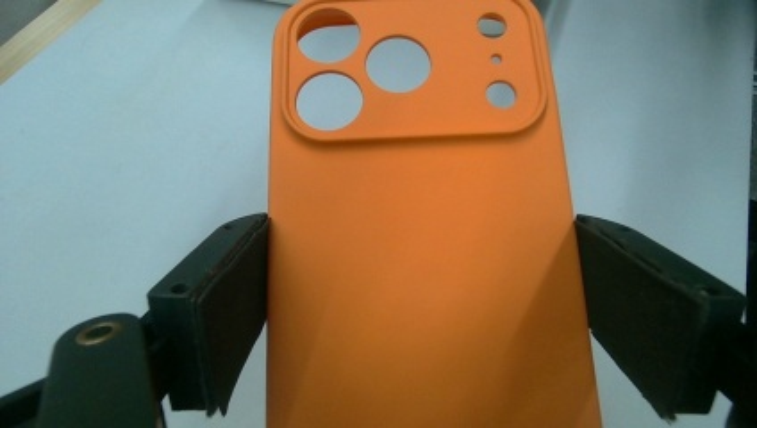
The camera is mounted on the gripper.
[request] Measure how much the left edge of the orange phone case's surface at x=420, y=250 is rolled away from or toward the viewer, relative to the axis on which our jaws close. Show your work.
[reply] Normal (right, down, forward): x=-0.01, y=-0.19, z=-0.98
Line between the fingertips: x=1.00, y=0.01, z=0.00
Result: 1° away
